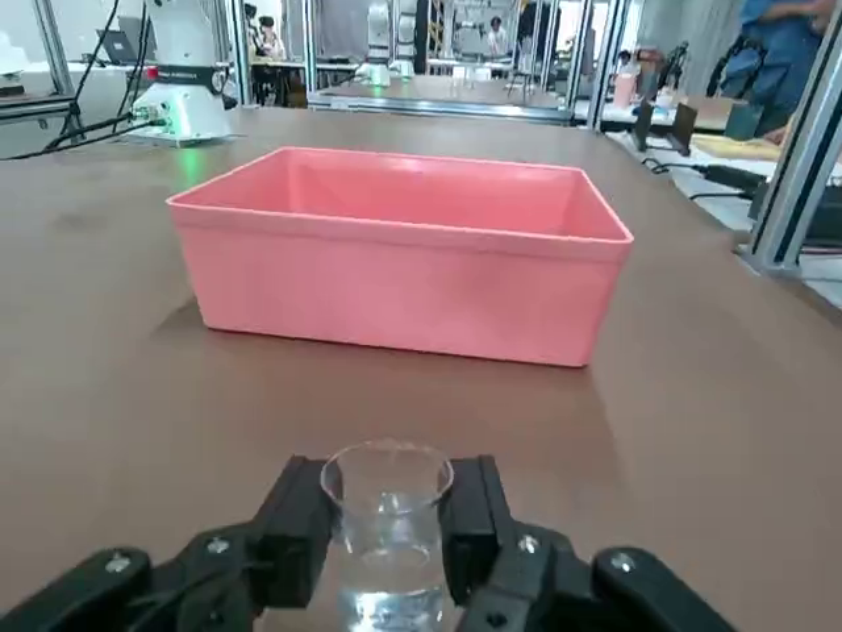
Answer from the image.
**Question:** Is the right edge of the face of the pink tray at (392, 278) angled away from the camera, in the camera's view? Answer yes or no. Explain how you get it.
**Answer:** Normal (right, down, forward): x=-0.13, y=0.54, z=-0.83
Result: no

